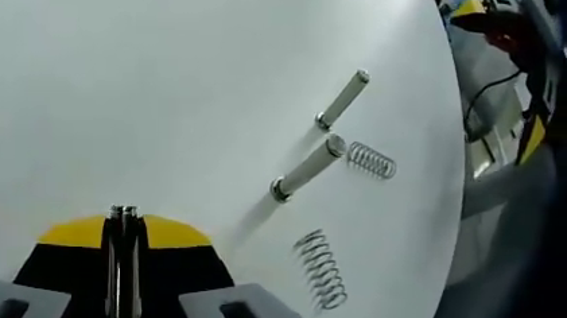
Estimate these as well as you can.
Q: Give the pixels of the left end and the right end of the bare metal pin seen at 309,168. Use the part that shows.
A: 273,195 and 342,139
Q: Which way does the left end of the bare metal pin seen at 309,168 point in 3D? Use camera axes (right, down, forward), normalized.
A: [-0.50, 0.45, 0.74]
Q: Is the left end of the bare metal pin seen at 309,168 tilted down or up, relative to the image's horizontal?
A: Down.
